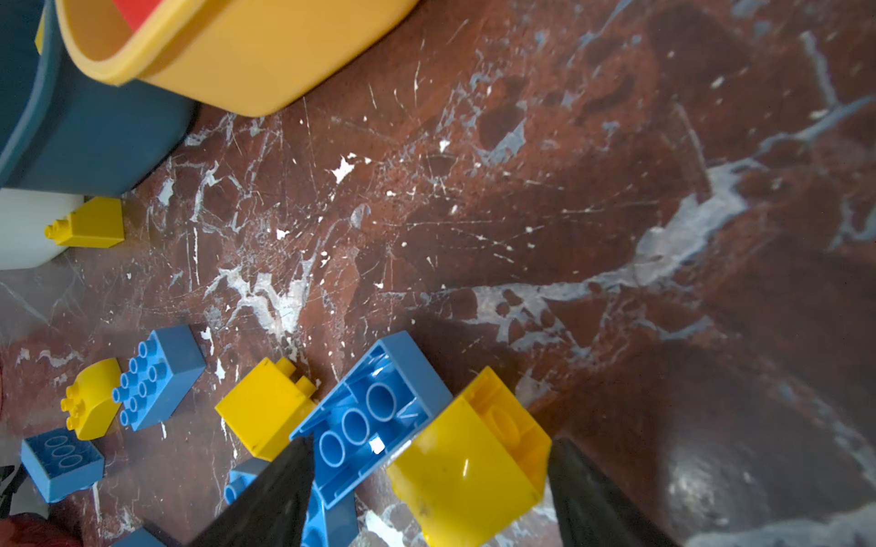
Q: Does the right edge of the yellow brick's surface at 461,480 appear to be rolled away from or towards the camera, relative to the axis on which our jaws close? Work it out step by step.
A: Normal (right, down, forward): x=-0.38, y=-0.02, z=-0.93
Line between the fingertips: x=1.00, y=0.00, z=0.05
Result: Towards the camera
